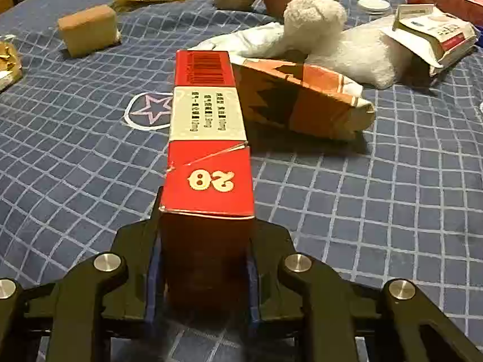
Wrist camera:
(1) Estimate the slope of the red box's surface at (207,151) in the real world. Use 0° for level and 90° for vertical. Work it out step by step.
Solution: Normal (right, down, forward): (0.08, -0.66, -0.75)
Up: (-0.02, -0.65, -0.76)
Result: 6 degrees.
